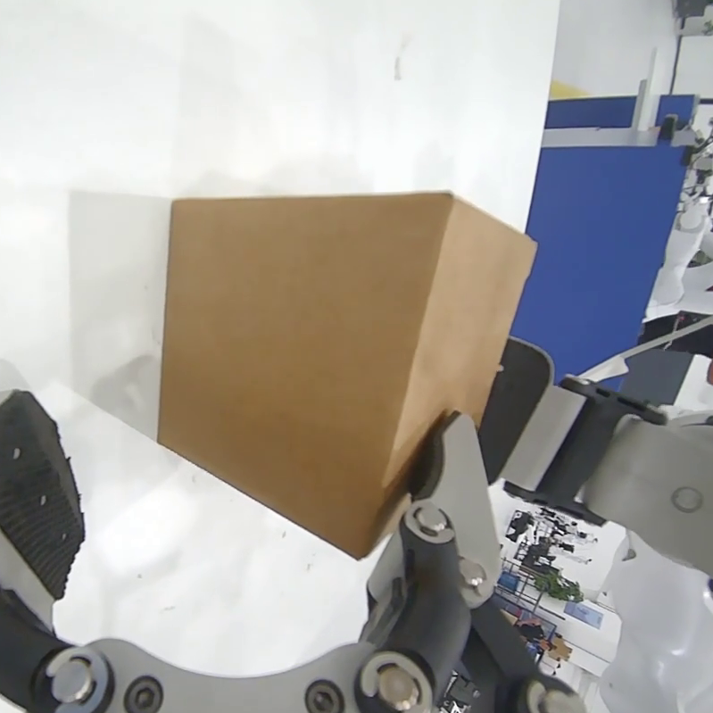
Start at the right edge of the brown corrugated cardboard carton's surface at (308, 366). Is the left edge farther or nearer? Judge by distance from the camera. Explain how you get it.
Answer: Normal (right, down, forward): (-0.37, 0.09, -0.92)
Result: Farther.
